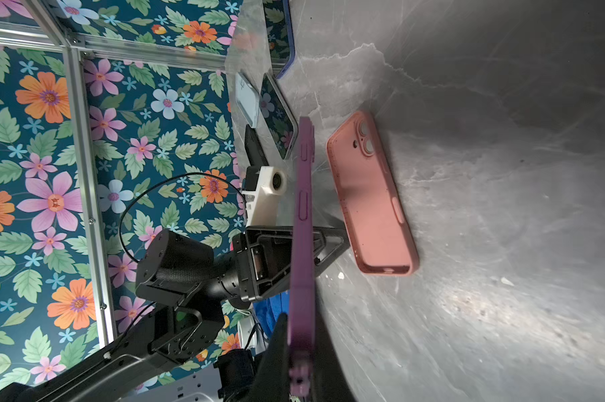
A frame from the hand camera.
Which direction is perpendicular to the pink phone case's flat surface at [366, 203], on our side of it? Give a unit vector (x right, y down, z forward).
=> x=-0.86, y=0.15, z=-0.49
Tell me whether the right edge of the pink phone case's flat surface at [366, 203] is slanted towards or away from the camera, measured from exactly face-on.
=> Towards.
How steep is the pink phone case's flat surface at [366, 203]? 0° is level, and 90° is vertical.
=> 2 degrees.
